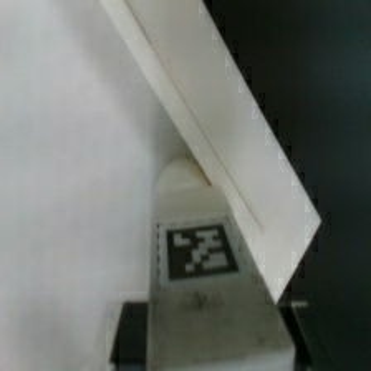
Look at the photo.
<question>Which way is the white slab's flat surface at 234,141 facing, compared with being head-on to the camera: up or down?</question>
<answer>down</answer>
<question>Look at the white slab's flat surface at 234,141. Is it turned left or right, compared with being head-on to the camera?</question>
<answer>right</answer>
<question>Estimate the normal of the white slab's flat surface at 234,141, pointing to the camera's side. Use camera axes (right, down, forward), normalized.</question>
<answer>(0.11, 0.25, -0.96)</answer>
